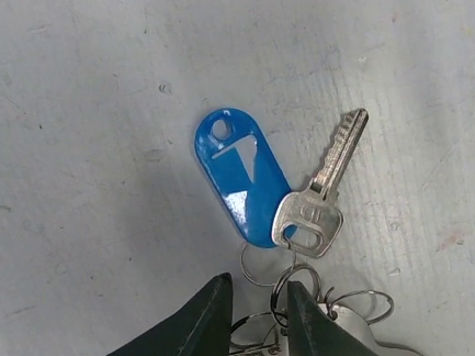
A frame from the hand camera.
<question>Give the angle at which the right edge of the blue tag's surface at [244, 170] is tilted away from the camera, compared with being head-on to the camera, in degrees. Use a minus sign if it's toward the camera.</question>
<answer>3</answer>
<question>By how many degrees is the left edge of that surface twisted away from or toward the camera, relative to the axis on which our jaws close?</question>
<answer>toward by 8°</answer>
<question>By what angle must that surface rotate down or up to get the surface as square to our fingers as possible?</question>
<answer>turn it down by 38°</answer>
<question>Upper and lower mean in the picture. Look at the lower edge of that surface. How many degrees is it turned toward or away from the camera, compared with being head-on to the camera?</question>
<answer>away by 4°</answer>
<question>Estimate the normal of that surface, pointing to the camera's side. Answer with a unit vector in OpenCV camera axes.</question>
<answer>x=0.04, y=0.08, z=-1.00</answer>
